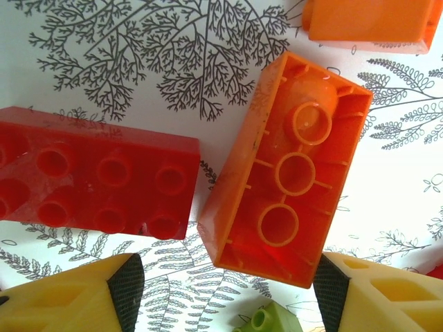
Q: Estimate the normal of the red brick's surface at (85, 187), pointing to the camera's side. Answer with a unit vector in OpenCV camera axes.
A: (0.12, 0.33, -0.94)
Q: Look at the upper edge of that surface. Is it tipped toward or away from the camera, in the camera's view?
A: toward
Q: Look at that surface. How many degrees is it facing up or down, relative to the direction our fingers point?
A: up by 6 degrees
